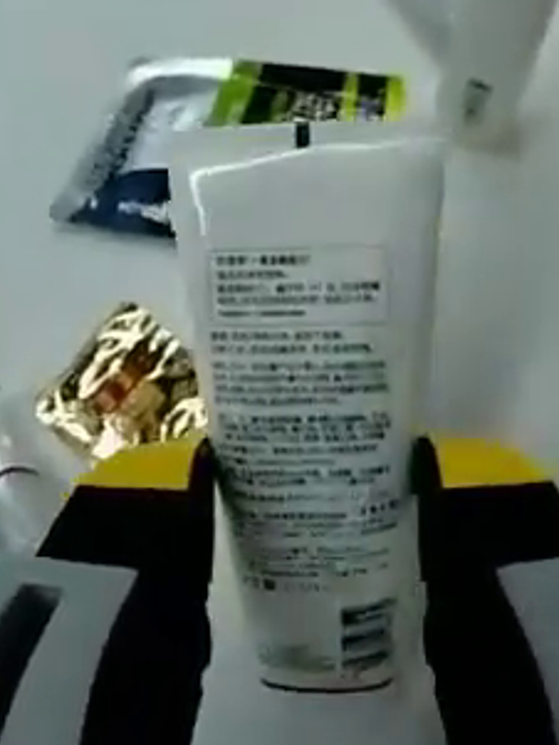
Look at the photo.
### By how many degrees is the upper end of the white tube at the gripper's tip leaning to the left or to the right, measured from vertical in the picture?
2 degrees to the left

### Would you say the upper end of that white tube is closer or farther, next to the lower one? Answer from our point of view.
Closer

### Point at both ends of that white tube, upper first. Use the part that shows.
(x=308, y=125) and (x=326, y=692)

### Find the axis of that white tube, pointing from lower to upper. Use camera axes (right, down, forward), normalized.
(-0.05, -0.92, -0.40)

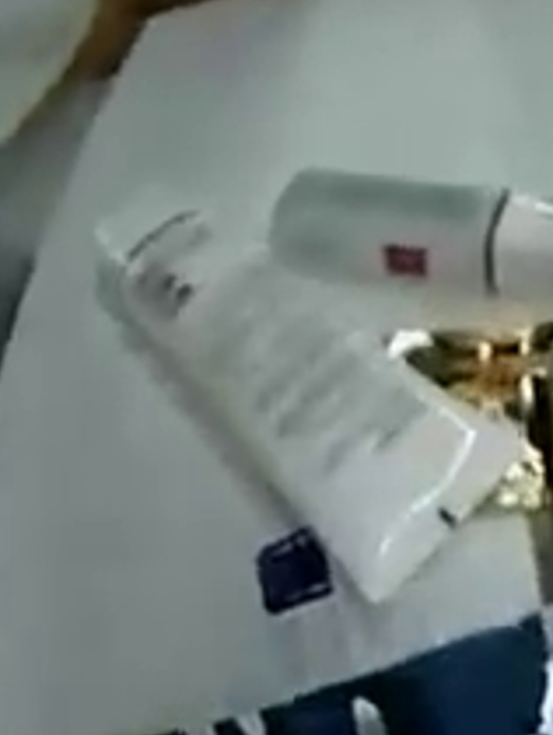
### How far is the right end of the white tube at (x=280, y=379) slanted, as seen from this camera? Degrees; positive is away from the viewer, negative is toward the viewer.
-37

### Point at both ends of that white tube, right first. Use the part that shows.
(x=454, y=538) and (x=117, y=212)

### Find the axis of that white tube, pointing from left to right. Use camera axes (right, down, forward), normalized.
(0.61, 0.57, -0.55)

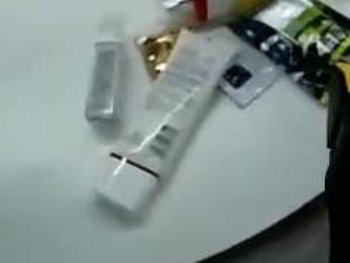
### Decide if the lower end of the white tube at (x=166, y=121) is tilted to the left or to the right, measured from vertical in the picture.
To the left

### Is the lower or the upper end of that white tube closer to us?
The lower end

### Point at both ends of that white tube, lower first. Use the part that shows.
(x=114, y=205) and (x=212, y=32)

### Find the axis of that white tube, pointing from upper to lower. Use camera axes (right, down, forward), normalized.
(-0.40, 0.81, -0.42)

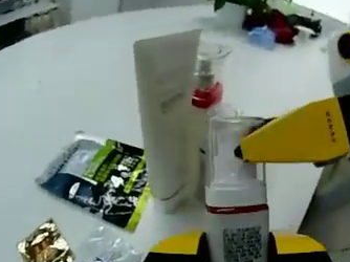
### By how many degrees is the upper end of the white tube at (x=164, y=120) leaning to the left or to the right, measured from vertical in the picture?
3 degrees to the left

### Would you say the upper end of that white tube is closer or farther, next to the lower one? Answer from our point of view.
Closer

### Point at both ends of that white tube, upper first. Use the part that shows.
(x=163, y=30) and (x=174, y=209)

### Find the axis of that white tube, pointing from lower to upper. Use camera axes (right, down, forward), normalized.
(-0.03, -0.78, -0.62)

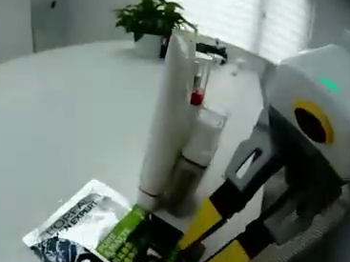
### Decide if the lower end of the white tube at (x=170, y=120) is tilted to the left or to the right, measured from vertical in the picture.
To the left

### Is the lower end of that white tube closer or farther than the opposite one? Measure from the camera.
Farther

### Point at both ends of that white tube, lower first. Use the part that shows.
(x=145, y=208) and (x=187, y=31)

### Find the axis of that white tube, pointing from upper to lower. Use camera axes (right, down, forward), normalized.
(-0.24, 0.83, 0.50)

